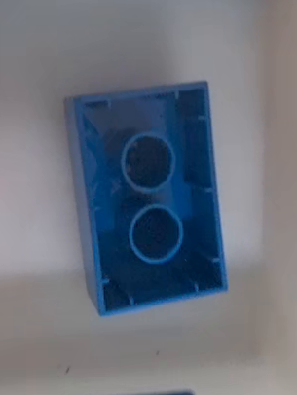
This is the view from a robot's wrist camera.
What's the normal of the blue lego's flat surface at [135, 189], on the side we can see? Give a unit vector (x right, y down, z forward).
(0.20, 0.13, -0.97)

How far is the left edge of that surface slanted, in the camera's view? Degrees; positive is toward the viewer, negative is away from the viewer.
10

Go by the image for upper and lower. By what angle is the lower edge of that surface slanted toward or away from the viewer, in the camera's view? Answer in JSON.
{"direction": "away", "degrees": 7}

